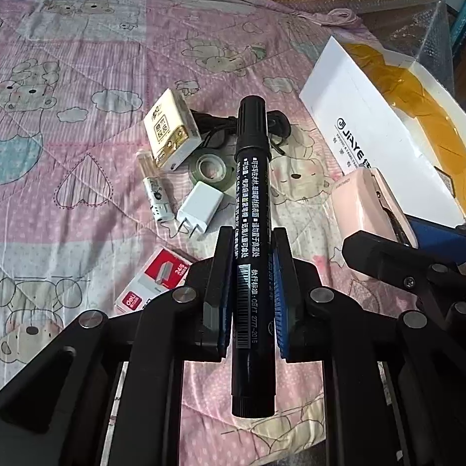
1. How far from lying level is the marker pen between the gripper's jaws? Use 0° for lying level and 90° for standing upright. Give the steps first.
Ends: upper (x=253, y=95); lower (x=254, y=417)
Axis, lower to upper (right, down, forward): (0.03, -0.93, 0.36)
Up: (0.26, -0.42, -0.87)
Result: 5°
